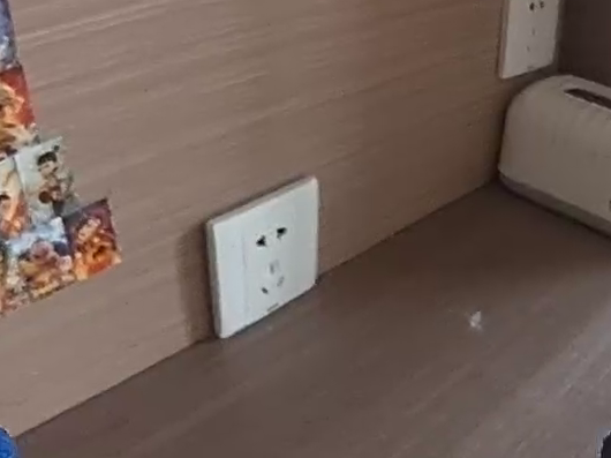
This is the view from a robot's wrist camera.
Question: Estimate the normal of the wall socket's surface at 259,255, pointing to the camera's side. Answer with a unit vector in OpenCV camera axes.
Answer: (0.69, 0.37, -0.62)

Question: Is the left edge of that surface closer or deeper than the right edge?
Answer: Closer

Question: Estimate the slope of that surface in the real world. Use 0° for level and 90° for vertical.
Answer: 89°

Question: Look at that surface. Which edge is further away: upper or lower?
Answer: Lower

